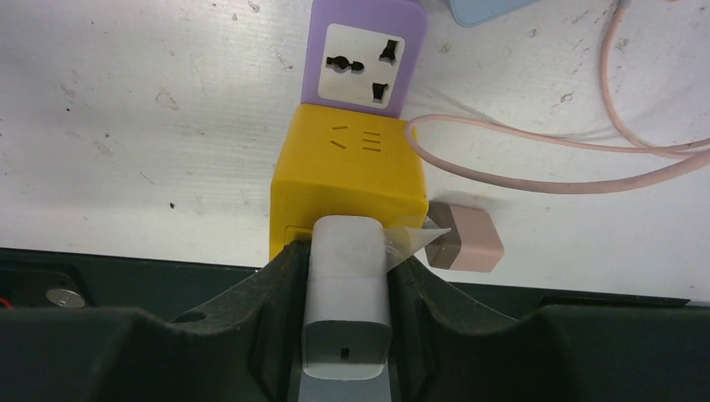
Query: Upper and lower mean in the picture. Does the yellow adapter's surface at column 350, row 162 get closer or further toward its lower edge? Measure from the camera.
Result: Closer
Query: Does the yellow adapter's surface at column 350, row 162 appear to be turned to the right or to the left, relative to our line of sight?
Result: Right
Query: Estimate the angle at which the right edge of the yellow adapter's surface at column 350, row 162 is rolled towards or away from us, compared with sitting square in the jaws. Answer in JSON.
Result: {"direction": "away", "degrees": 9}
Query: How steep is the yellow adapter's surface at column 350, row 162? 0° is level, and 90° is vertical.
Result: 90 degrees
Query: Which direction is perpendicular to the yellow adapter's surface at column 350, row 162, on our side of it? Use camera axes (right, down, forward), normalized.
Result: (0.17, -0.73, -0.66)
